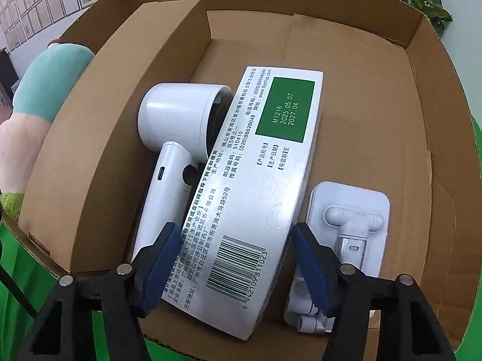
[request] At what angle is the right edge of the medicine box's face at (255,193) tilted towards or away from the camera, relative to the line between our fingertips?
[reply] towards by 12 deg
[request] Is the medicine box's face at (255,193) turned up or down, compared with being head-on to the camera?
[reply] up
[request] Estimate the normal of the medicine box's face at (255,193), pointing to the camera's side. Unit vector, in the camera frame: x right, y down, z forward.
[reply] [-0.17, -0.26, -0.95]
